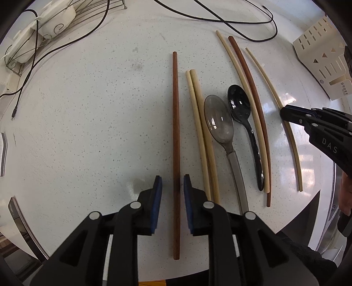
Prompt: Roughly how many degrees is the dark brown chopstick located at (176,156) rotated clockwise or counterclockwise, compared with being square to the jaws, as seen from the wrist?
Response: CCW by 1°.

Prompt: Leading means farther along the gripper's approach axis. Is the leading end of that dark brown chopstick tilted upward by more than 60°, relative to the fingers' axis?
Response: Yes.

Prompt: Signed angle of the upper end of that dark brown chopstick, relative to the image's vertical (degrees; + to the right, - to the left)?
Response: -1

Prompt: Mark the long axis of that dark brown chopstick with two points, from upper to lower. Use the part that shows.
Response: (174,51) and (177,259)

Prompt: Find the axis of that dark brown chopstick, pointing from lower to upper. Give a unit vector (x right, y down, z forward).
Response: (-0.01, -1.00, 0.08)

